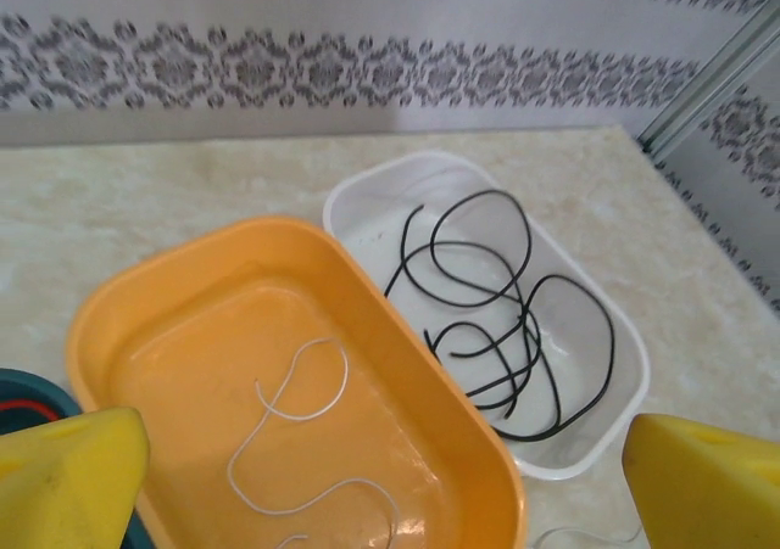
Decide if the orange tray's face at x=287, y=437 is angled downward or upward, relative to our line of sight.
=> Up
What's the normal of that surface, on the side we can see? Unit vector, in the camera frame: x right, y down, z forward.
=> (0.29, -0.51, -0.81)
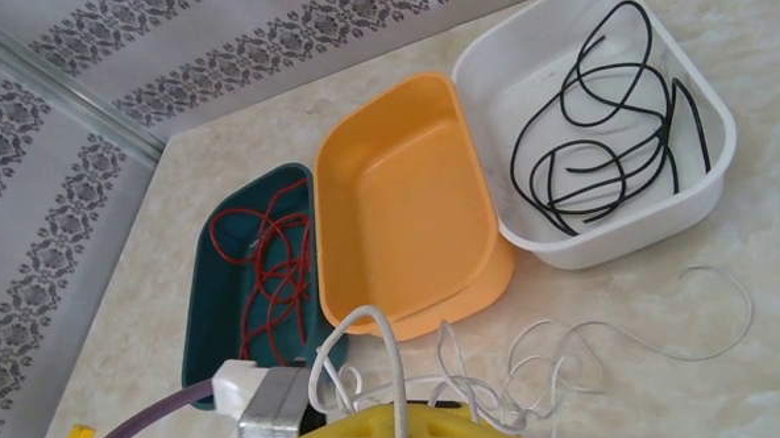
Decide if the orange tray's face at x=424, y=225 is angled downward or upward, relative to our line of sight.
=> Up
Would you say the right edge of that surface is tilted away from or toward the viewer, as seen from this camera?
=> Toward
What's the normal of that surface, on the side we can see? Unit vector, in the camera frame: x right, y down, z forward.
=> (-0.55, -0.46, -0.70)
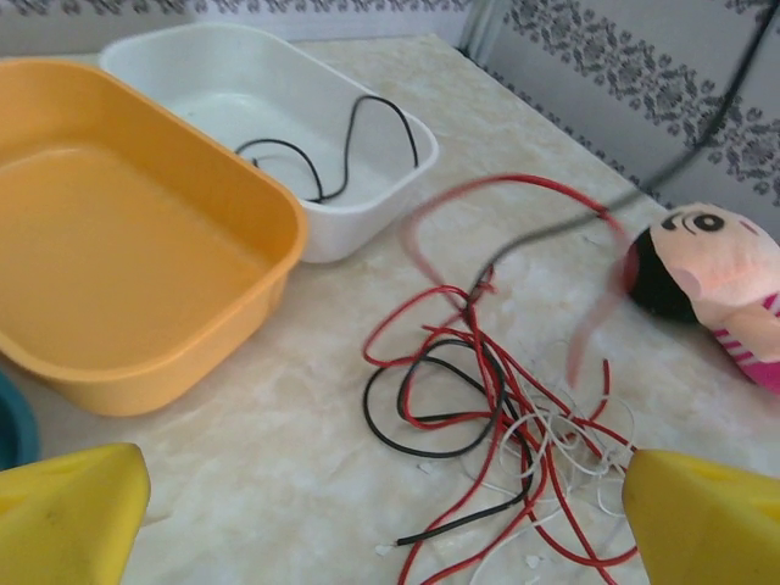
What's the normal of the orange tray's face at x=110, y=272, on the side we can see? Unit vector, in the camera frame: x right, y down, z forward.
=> (0.24, -0.62, -0.74)
